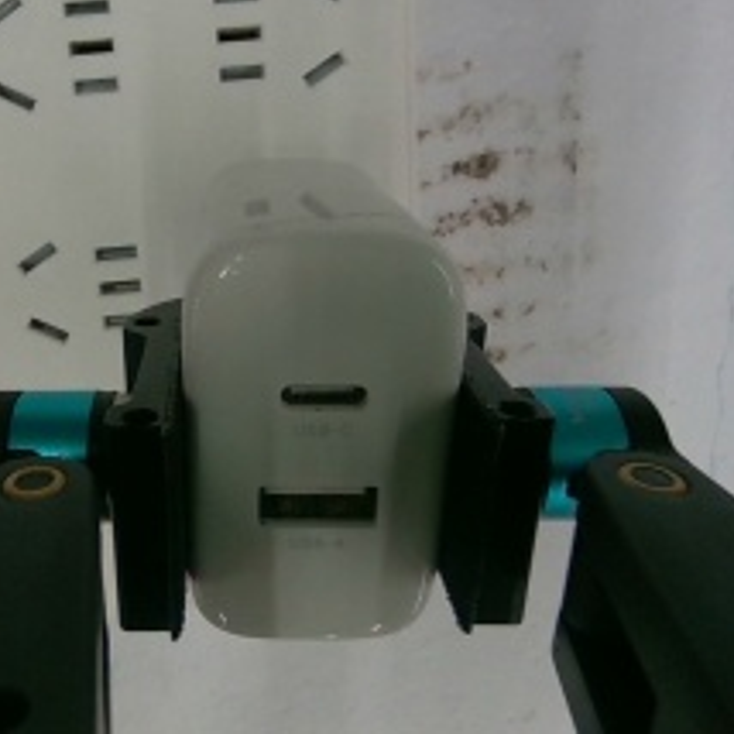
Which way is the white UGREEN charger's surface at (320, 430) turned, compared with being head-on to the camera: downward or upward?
Down.
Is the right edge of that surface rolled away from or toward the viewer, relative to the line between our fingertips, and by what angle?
0 degrees.
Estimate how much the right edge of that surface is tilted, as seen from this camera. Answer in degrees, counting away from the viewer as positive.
8
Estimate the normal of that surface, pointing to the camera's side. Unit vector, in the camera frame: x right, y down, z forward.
x=0.19, y=0.36, z=-0.91
